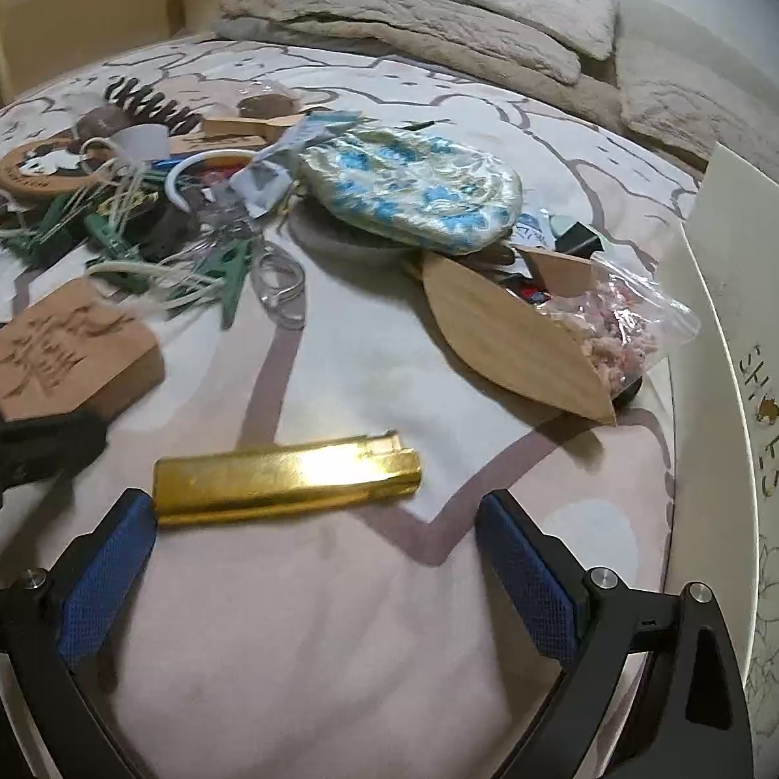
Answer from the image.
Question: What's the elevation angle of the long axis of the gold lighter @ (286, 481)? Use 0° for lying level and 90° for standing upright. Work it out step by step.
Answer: Ends: right (418, 458); left (153, 496)
Axis, left to right (right, down, forward): (0.95, -0.13, 0.29)
Up: (0.15, -0.61, -0.78)
Result: 1°

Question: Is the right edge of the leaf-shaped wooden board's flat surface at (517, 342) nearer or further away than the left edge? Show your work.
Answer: Normal (right, down, forward): (-0.51, -0.01, -0.86)
Result: nearer

